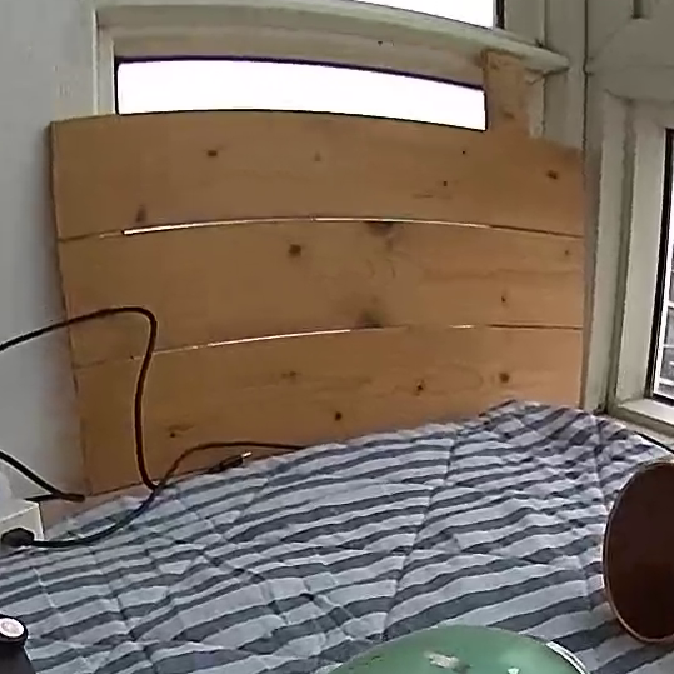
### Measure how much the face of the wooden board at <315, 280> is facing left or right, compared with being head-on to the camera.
Right by 27°

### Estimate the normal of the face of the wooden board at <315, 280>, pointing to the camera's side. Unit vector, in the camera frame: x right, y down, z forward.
[0.48, 0.03, -0.88]

